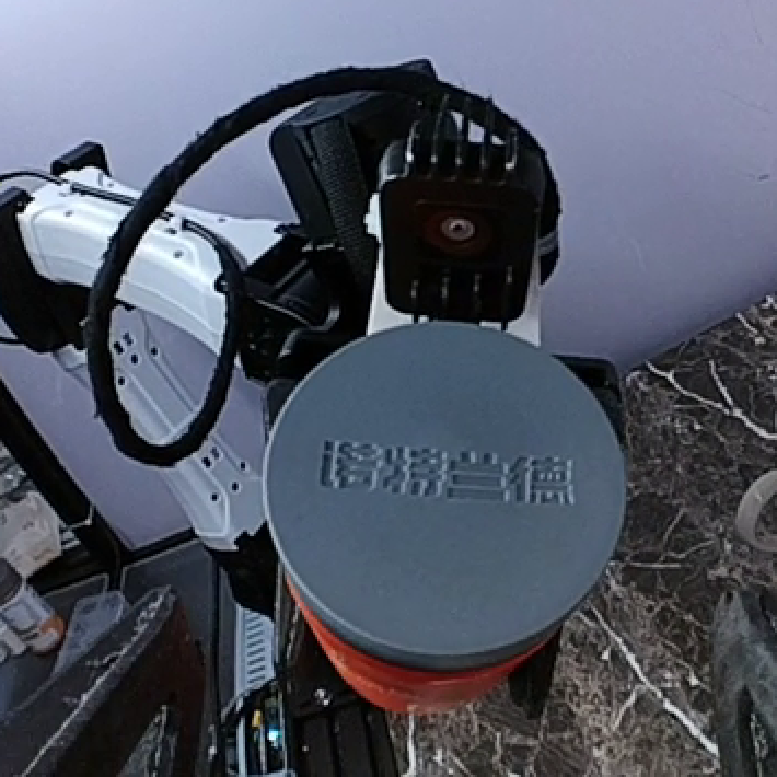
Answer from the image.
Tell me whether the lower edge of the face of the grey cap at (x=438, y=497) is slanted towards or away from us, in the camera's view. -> Towards us
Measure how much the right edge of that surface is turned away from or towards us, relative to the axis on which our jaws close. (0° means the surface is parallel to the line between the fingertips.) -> Away from us by 4 degrees
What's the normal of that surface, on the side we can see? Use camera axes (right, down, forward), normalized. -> [-0.02, -0.44, -0.90]
